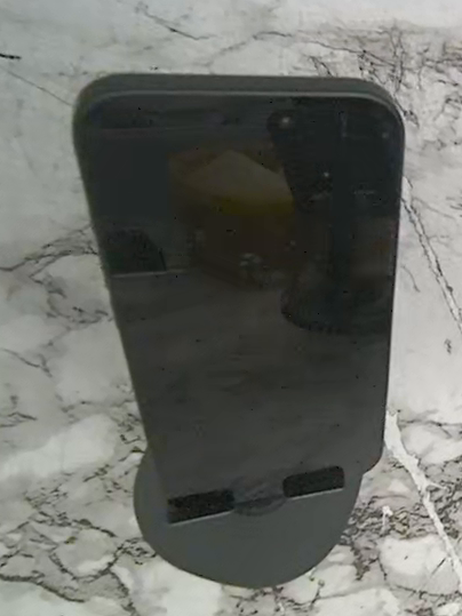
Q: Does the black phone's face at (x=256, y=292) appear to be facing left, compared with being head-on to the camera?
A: No.
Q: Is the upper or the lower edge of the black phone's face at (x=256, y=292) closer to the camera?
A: The upper edge.
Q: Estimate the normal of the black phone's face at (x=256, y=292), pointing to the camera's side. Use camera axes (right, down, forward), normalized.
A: [0.09, 0.69, -0.72]
